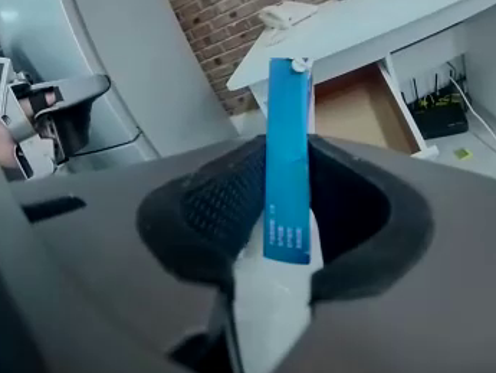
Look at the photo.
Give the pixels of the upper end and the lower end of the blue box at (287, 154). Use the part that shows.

(289, 58) and (286, 262)

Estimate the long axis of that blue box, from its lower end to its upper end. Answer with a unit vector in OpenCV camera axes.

(0.03, -0.97, -0.26)

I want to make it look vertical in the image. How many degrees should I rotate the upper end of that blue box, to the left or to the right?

turn it 1 degree to the left

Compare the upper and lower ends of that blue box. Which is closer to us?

the upper end

